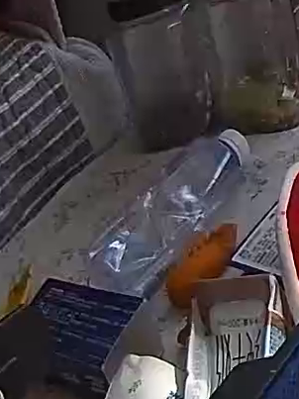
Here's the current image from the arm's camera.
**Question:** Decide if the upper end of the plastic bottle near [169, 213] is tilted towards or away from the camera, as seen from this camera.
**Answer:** Away from the camera.

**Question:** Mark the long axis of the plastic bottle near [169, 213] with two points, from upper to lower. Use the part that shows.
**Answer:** [244, 136] and [99, 293]

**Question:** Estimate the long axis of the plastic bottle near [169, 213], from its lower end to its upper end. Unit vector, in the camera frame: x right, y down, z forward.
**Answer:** (0.65, -0.59, 0.47)

